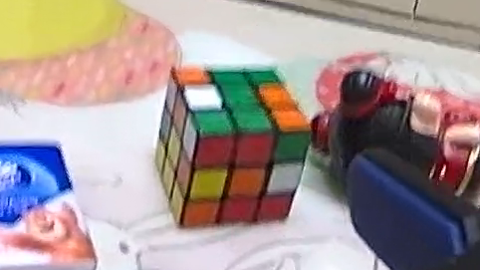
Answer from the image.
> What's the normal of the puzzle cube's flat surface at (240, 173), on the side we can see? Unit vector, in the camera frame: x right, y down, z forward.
[0.26, 0.56, -0.79]
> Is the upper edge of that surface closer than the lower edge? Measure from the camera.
yes
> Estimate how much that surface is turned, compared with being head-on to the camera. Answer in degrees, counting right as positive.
19
